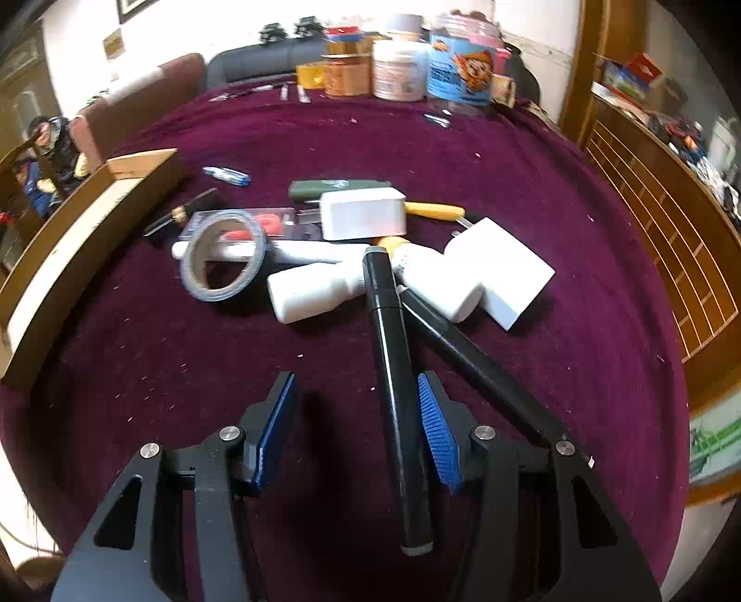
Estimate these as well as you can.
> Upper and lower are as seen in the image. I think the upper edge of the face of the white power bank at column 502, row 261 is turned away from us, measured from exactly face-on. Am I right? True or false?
true
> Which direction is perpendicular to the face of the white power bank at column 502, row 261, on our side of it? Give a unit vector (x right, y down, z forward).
[-0.05, -0.54, -0.84]
